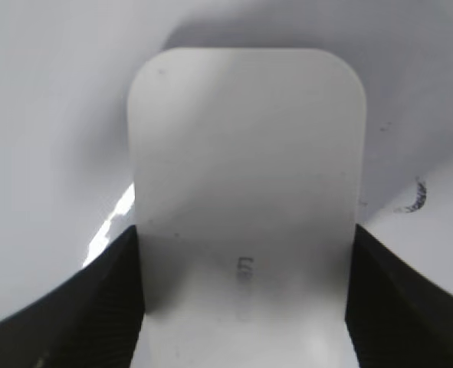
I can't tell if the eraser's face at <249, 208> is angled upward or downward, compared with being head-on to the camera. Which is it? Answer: Downward
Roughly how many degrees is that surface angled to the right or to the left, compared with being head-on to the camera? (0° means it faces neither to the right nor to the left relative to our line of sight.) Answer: 1 deg to the left
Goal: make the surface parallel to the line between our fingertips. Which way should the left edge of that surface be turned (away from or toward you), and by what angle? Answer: Turn it 3 deg toward me
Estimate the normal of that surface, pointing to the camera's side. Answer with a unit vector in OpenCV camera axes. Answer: [-0.08, 0.28, -0.96]
